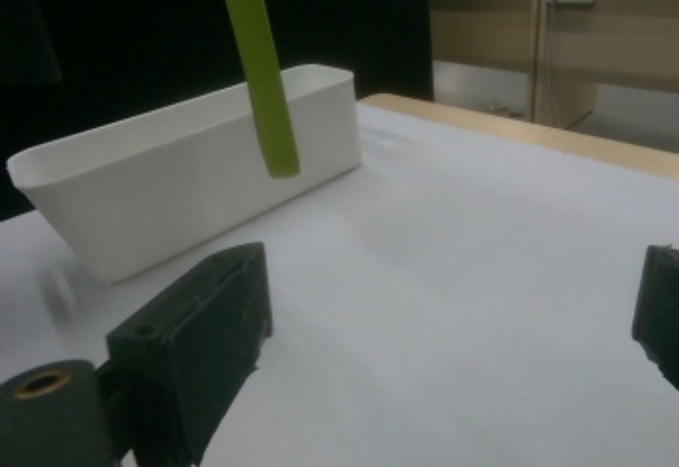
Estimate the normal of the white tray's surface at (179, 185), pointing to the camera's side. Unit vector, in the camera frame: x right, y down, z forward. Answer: [0.56, 0.39, -0.73]
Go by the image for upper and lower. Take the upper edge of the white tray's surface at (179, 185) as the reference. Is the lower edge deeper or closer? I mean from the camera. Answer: deeper
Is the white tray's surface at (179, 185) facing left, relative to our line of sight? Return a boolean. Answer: false
